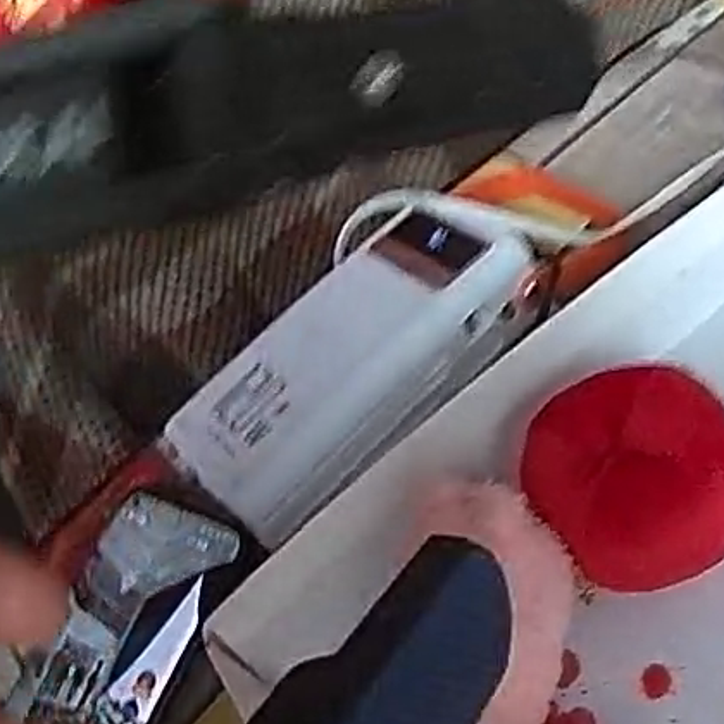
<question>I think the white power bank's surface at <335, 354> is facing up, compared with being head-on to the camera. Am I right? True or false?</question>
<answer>true</answer>
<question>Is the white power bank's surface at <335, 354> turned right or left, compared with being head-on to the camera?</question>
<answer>left</answer>
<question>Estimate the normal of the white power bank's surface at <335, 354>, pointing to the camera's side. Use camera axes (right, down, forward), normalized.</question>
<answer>x=-0.39, y=-0.66, z=-0.64</answer>
